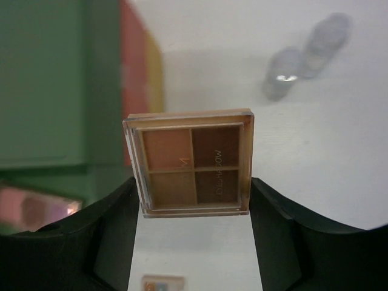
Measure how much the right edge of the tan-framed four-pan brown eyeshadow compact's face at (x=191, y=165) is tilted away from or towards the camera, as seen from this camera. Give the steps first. Normal (right, down, forward): (-0.05, 0.52, -0.85)
Result: 4 degrees towards
